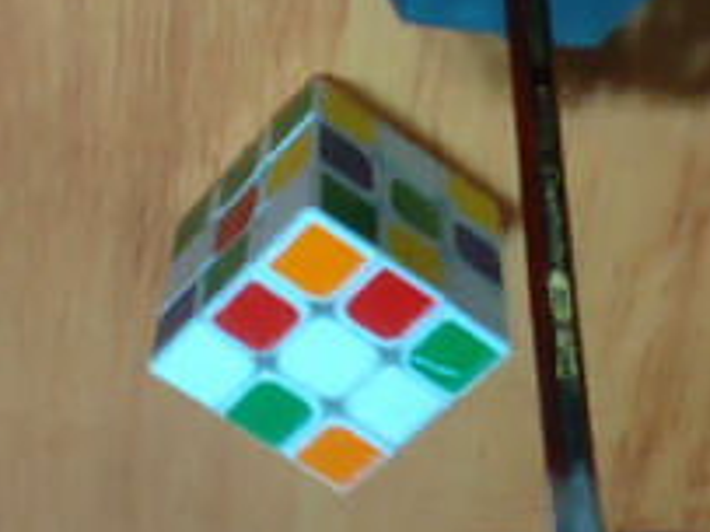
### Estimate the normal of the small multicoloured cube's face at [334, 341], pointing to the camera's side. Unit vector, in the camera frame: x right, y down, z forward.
[-0.01, 0.58, -0.81]

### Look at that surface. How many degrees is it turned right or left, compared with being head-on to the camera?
left by 2°

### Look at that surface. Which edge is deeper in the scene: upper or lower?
the lower edge

